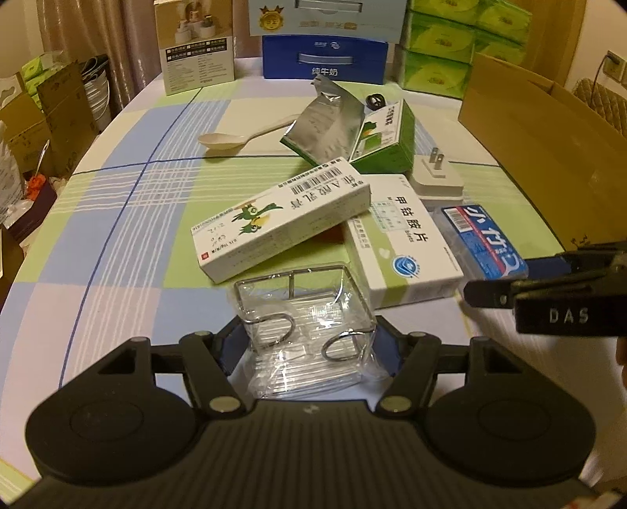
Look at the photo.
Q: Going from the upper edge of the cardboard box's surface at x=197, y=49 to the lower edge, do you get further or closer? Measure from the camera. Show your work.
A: Normal (right, down, forward): x=0.43, y=0.73, z=-0.53
Result: Further
